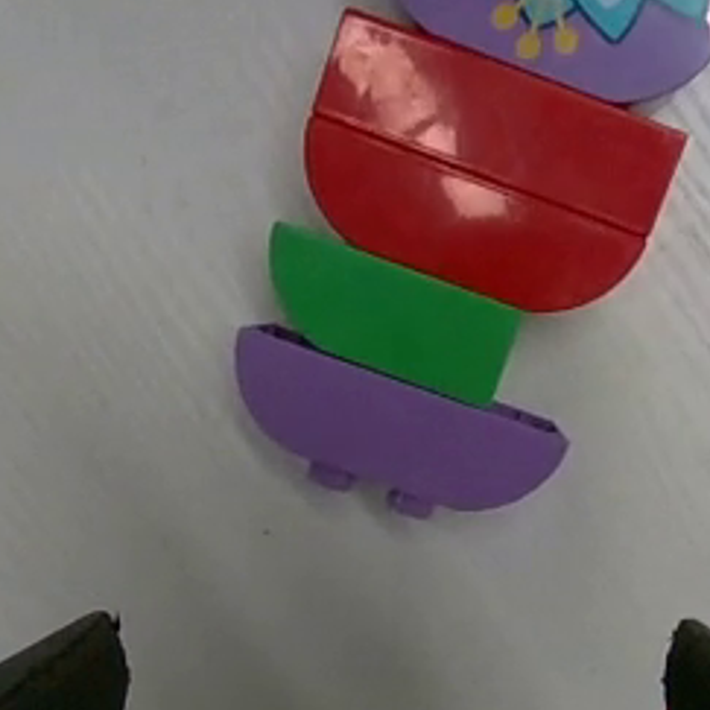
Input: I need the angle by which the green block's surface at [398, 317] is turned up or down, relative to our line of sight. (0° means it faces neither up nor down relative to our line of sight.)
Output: 1 degree down
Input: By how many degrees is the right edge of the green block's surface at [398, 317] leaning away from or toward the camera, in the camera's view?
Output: 3 degrees toward the camera
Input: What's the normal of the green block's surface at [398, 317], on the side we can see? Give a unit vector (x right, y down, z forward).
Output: (-0.10, 0.05, -0.99)
